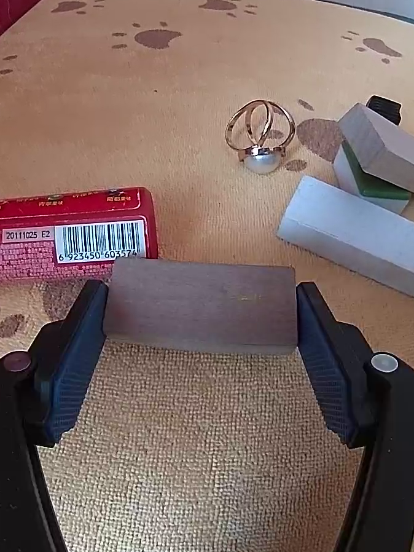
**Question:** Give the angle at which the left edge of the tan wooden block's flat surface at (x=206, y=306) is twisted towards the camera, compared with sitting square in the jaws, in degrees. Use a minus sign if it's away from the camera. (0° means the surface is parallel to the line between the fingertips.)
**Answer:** -3

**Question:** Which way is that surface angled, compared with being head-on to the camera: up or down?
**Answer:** up

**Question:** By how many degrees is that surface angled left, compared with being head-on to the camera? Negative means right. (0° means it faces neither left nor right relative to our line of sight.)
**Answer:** 1

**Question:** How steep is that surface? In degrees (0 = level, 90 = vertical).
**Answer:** 13°

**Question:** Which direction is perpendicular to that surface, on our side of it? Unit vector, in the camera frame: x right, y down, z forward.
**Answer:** (-0.02, -0.34, -0.94)

